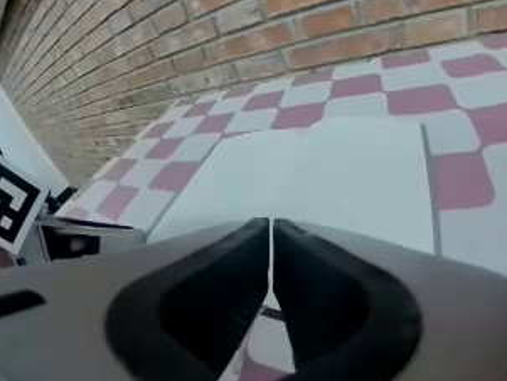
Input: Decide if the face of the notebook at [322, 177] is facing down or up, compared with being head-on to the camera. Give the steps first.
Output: Normal (right, down, forward): (-0.40, -0.65, -0.64)
Result: up
